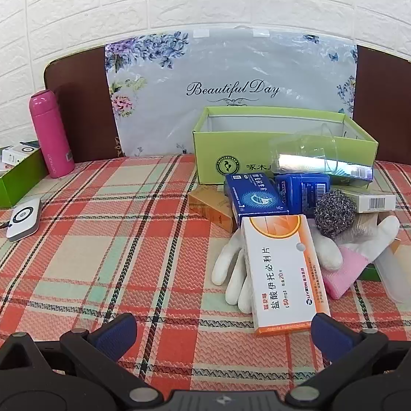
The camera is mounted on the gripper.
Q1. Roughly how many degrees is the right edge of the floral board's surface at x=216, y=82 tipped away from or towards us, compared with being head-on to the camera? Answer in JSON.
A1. {"direction": "towards", "degrees": 3}

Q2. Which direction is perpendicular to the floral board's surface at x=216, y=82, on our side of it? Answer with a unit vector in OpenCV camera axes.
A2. (-0.09, 0.53, -0.84)

